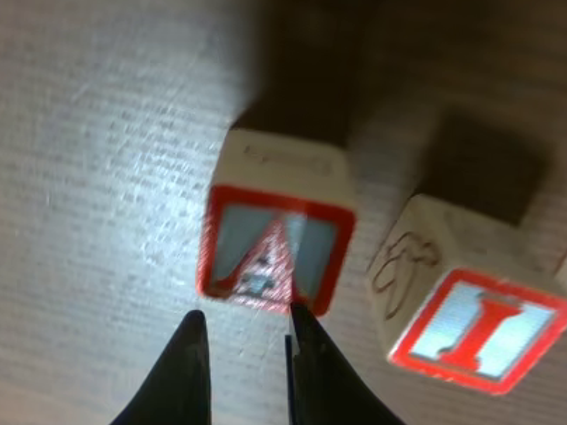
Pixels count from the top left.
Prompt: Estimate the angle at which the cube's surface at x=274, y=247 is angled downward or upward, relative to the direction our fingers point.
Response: 0 degrees

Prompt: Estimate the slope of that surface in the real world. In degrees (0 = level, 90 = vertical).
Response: 2 degrees

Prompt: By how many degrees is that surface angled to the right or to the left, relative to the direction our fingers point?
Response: 5 degrees left

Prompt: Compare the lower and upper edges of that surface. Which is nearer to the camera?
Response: upper

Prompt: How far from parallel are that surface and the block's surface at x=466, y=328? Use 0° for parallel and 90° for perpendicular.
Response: 1 degree

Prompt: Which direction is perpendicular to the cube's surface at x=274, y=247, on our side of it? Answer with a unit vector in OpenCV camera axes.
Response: (0.00, 0.47, -0.88)

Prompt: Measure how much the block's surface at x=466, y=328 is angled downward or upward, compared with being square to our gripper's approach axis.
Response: 1 degree down

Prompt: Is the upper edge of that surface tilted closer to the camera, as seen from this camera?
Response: yes

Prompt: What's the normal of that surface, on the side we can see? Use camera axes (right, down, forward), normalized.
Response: (0.00, 0.49, -0.87)

